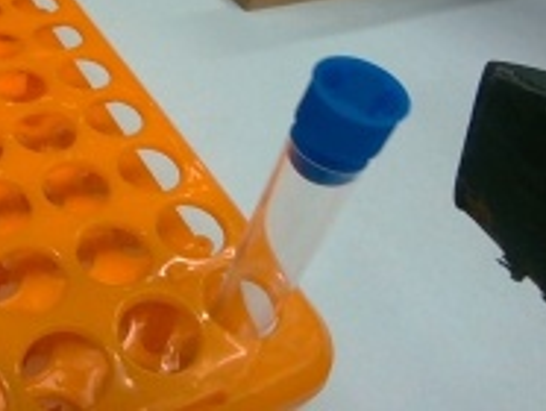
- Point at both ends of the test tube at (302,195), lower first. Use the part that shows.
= (228,326) and (374,64)
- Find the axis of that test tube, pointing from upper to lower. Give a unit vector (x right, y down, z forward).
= (-0.32, 0.61, 0.73)
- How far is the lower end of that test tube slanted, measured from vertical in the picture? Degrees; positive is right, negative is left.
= -29
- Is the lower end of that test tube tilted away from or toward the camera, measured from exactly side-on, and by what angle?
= Away by 47 degrees.
